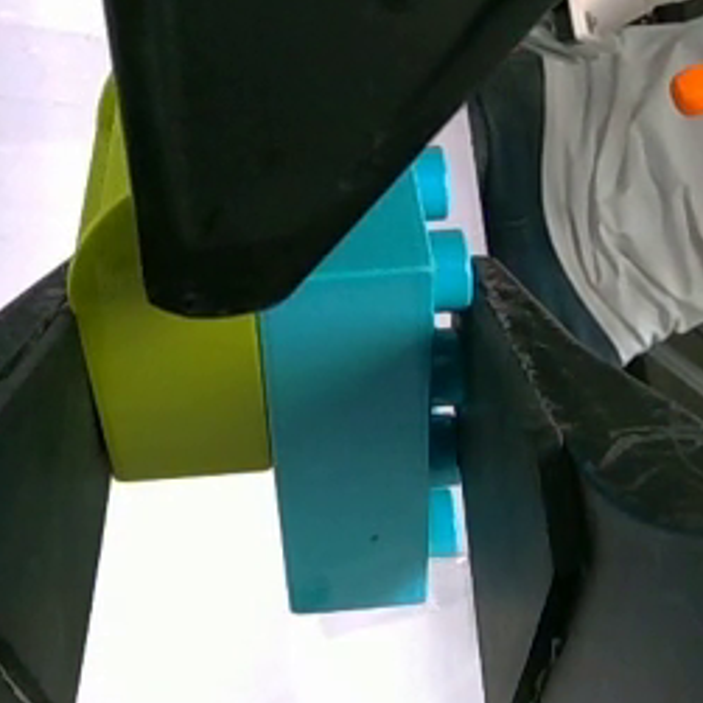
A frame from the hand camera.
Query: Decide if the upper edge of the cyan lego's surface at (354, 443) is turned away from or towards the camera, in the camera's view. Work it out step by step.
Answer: Normal (right, down, forward): x=0.08, y=0.69, z=-0.72
Result: towards the camera
